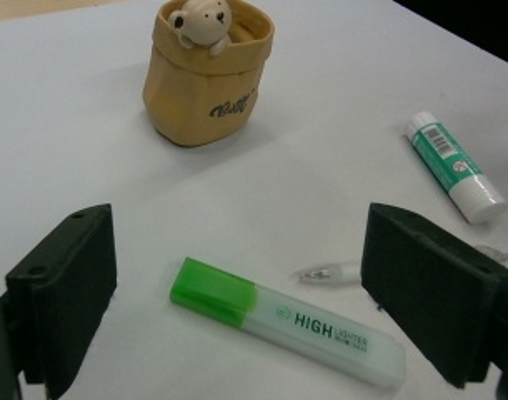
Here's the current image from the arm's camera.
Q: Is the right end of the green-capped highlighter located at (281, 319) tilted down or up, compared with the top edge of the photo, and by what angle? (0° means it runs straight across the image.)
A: down by 22 deg
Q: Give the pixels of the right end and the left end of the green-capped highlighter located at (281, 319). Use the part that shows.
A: (406, 370) and (175, 277)
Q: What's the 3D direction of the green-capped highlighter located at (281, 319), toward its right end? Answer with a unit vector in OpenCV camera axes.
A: (0.94, 0.35, 0.00)
